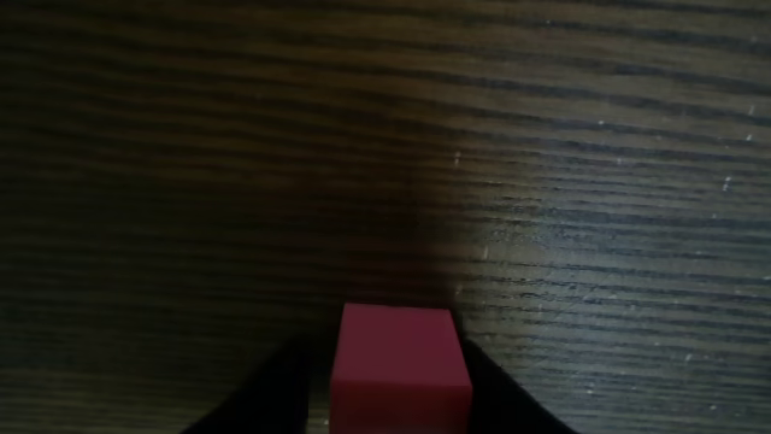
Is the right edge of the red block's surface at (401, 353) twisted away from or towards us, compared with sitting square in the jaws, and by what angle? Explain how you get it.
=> Normal (right, down, forward): (0.08, -0.94, -0.33)
Line between the fingertips: (1.00, 0.03, 0.00)
Result: 3° away
